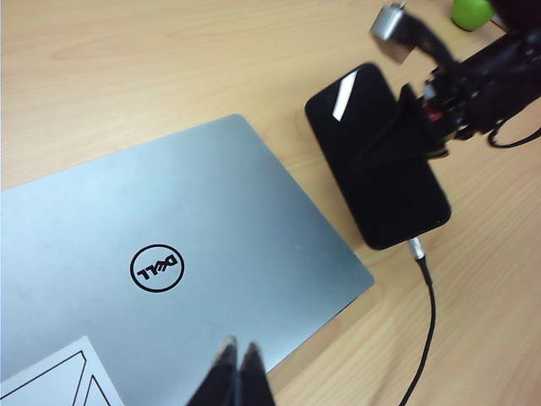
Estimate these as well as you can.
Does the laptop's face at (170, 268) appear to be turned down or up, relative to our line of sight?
up
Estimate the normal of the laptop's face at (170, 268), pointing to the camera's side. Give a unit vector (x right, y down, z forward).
[0.30, -0.52, -0.80]
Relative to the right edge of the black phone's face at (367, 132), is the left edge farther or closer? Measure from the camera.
farther
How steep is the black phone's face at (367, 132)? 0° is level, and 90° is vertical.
58°
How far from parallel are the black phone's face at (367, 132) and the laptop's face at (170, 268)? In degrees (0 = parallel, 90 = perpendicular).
58°
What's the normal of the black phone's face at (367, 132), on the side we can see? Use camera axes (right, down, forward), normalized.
[-0.56, -0.06, -0.82]
